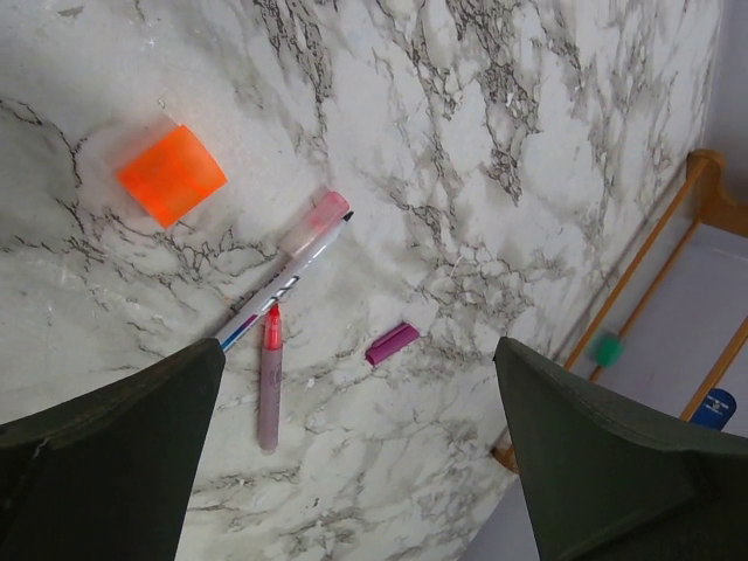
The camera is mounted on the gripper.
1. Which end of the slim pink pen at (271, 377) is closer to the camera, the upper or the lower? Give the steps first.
Ends: lower (266, 454); upper (275, 304)
Axis, upper to lower (right, down, forward): (-0.15, 0.89, 0.43)
Result: Upper.
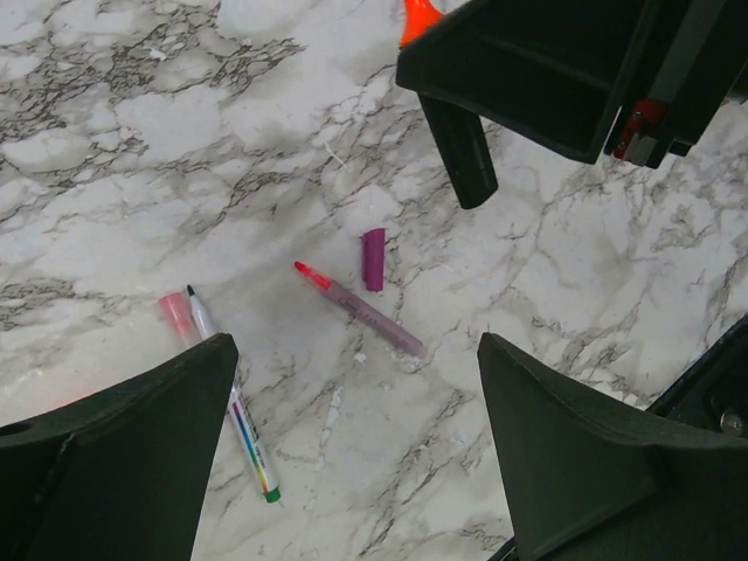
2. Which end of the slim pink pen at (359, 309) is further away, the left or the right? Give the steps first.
Ends: left (294, 263); right (424, 355)
Axis, right to left (right, down, forward): (-0.78, -0.58, -0.23)
Result: Right.
